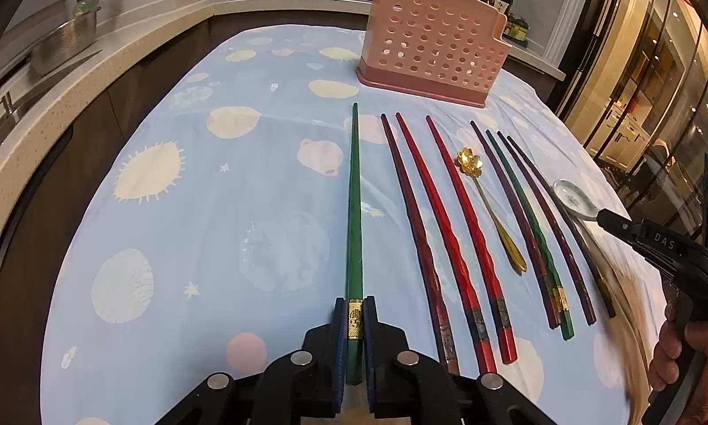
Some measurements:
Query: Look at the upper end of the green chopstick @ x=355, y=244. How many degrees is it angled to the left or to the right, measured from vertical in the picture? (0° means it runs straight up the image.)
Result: 0°
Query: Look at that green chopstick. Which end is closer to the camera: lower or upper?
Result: lower
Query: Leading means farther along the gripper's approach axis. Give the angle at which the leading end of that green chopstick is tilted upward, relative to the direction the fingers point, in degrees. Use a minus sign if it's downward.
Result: 37
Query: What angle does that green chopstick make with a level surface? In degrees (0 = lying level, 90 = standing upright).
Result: 2°
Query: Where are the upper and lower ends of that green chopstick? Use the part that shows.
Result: x=354, y=102 and x=355, y=384
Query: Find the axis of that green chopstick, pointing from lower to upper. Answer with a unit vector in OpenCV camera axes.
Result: [0.00, -0.74, 0.67]
